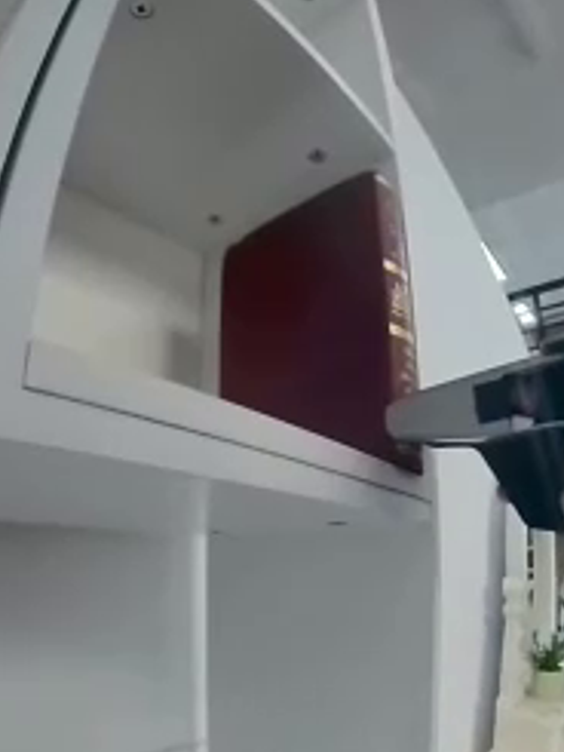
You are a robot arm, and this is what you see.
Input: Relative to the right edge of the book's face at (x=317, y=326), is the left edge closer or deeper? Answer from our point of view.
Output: deeper
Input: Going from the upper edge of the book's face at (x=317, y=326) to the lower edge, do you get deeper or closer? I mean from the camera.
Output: closer
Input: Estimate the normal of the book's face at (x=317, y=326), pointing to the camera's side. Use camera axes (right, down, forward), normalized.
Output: x=-0.62, y=-0.29, z=-0.73
